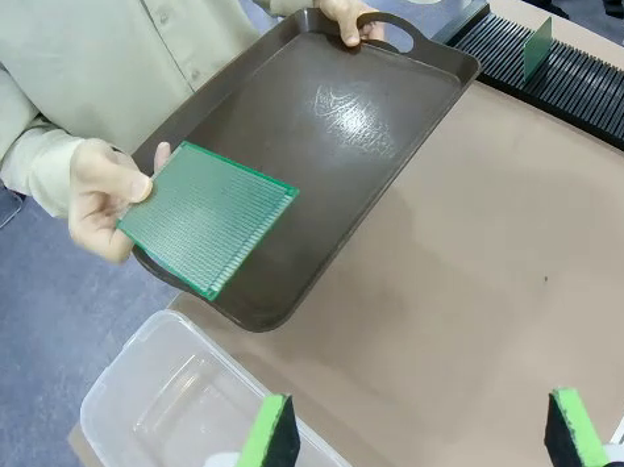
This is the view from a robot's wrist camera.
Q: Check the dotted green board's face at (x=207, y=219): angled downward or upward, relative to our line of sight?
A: up
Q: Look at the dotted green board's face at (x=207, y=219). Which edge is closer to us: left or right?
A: right
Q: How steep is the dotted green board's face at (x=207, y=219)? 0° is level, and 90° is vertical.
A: 3°
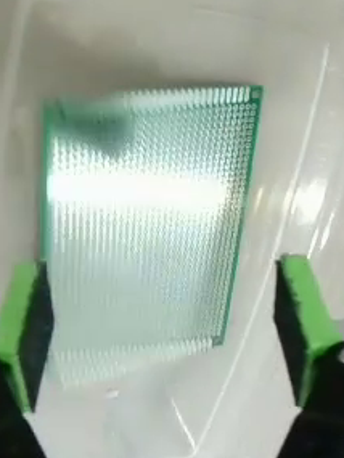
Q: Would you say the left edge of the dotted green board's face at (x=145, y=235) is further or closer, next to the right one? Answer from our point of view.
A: closer
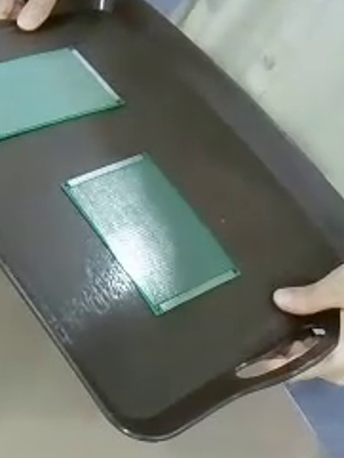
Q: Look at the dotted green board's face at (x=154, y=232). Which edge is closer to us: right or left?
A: left
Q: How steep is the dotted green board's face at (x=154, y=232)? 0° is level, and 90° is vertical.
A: 4°
